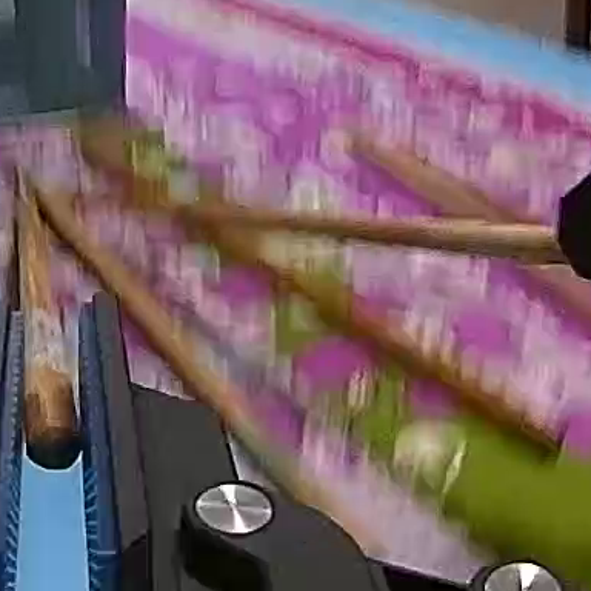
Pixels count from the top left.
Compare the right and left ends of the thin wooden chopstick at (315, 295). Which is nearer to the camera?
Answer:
The right end.
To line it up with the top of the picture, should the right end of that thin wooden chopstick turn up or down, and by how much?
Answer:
Turn it 31° up.
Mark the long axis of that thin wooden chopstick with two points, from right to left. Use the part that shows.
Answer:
(560, 443) and (69, 142)
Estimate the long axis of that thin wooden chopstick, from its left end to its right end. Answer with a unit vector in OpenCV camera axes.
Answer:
(0.62, 0.39, -0.68)
